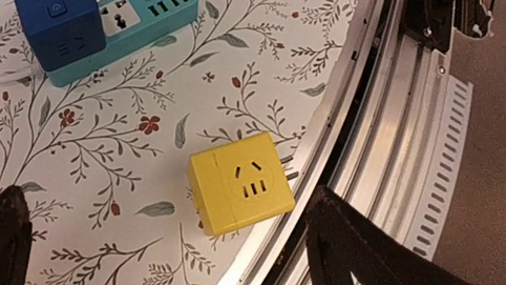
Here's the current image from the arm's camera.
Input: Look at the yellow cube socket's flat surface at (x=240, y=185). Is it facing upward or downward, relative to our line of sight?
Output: Up
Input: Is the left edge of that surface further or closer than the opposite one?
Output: Closer
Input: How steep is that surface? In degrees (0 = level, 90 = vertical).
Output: 2°
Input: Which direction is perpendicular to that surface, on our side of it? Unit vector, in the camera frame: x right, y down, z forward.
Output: (0.18, -0.26, -0.95)
